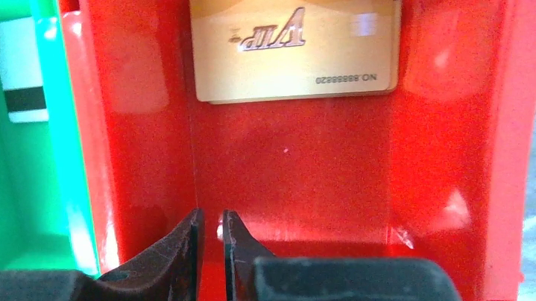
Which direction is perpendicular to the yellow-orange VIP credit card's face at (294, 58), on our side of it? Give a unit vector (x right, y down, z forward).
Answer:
(-0.08, 0.15, -0.99)
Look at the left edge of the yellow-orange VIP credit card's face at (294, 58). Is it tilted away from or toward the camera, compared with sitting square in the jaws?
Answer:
away
